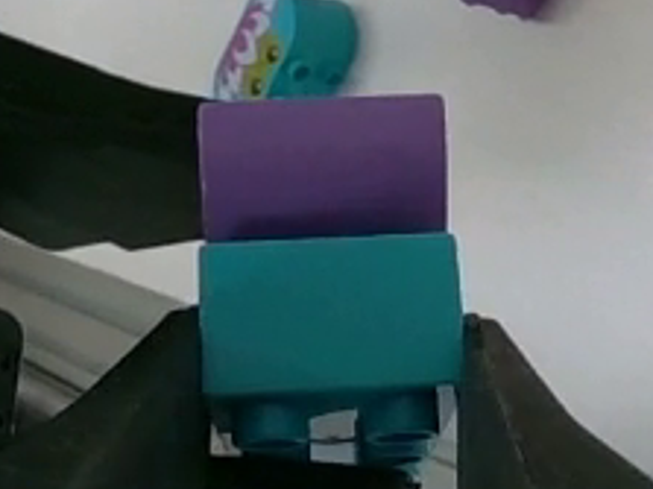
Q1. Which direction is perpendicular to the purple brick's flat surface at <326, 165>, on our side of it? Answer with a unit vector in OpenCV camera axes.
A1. (0.03, 0.11, -0.99)

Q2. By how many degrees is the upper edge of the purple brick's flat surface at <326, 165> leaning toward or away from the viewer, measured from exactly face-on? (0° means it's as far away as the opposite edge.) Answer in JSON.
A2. {"direction": "toward", "degrees": 2}

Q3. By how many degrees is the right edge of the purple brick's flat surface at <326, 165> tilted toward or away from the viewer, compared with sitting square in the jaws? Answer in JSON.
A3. {"direction": "away", "degrees": 5}

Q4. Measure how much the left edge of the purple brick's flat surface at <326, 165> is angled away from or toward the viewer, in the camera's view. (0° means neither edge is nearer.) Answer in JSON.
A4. {"direction": "toward", "degrees": 1}

